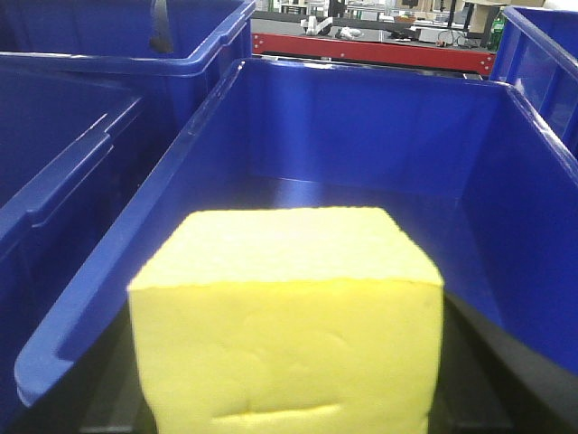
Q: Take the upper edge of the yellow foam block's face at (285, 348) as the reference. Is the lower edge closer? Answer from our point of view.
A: No.
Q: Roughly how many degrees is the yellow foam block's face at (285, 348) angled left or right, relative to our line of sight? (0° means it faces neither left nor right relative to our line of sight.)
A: 5° right.
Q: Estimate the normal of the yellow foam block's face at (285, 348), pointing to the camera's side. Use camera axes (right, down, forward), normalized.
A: (0.08, 0.30, -0.95)
